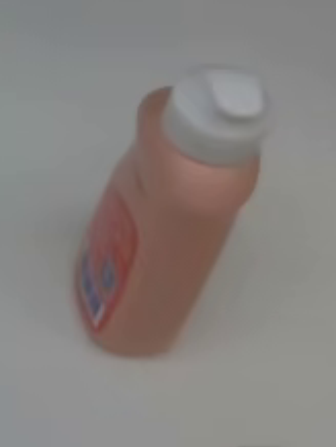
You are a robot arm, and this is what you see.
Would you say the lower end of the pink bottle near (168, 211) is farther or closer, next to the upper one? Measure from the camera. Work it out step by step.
Ends: lower (115, 352); upper (223, 67)
Axis, upper to lower (right, down, forward): (-0.24, 0.65, 0.72)
Result: Farther
